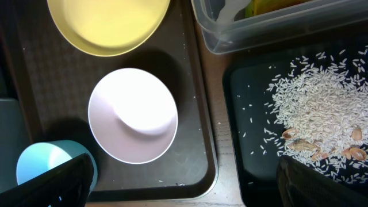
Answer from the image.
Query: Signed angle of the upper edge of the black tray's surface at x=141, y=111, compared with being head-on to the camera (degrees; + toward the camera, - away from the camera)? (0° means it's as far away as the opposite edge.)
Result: 11
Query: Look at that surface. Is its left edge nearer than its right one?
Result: No.
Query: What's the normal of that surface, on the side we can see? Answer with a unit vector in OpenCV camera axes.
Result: [-0.20, 0.13, -0.97]
